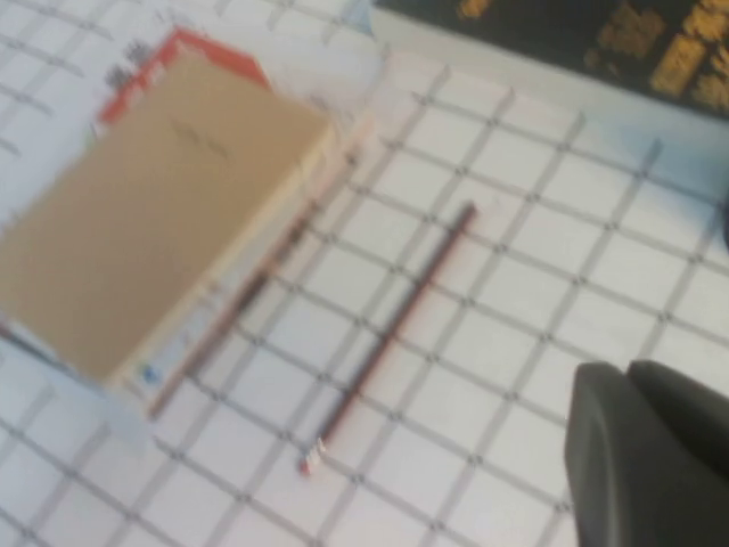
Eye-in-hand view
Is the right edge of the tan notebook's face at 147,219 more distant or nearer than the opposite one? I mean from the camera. Nearer
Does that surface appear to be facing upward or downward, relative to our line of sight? Up
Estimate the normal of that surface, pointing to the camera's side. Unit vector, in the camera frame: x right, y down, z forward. [-0.18, -0.45, -0.88]
